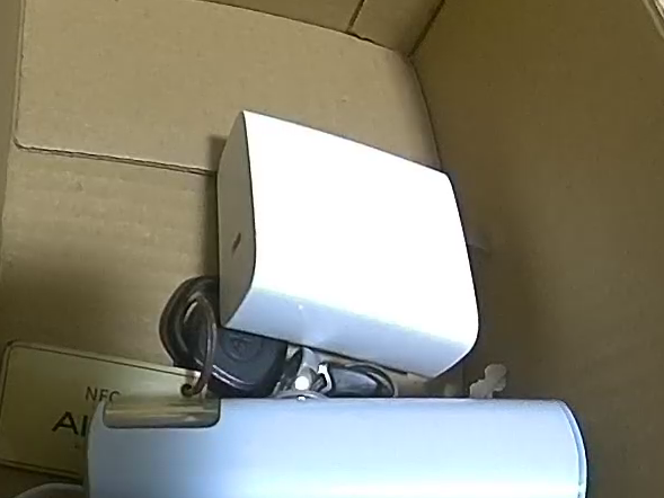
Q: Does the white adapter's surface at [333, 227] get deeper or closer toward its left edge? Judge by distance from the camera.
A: closer
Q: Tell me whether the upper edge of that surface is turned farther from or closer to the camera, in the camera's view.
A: farther
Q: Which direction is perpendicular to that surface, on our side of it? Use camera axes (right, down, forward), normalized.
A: x=0.28, y=-0.54, z=-0.80
